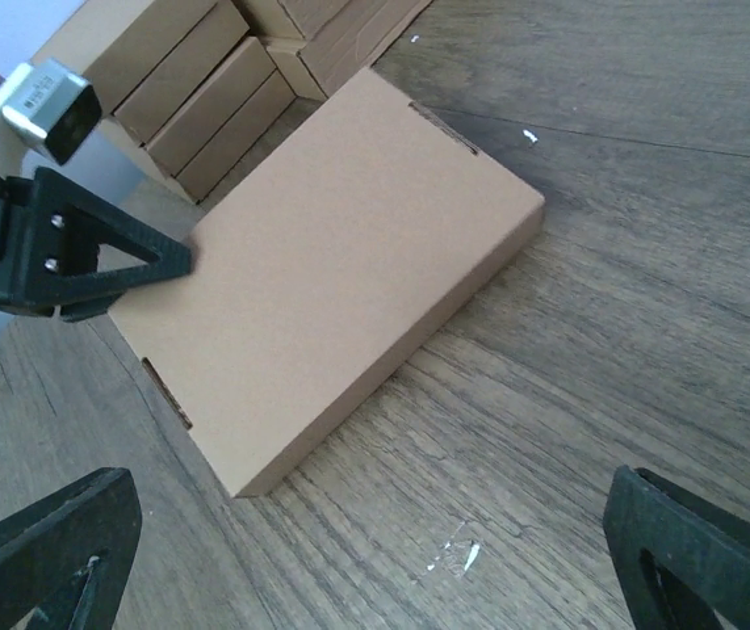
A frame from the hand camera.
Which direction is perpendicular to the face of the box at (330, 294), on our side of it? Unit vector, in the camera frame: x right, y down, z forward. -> [-0.22, -0.28, -0.93]
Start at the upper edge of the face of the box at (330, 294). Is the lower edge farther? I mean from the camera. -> no
